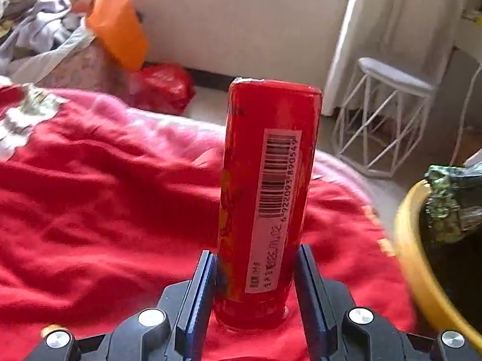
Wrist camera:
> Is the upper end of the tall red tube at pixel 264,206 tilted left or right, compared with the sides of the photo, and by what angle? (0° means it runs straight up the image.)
8 deg right
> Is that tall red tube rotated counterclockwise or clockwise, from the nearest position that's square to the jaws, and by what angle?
6 deg clockwise
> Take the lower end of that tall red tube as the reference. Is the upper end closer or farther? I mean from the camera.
closer
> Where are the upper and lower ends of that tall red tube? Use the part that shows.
280,81 and 245,331
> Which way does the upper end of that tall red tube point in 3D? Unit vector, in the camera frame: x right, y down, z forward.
[0.11, -0.95, -0.28]
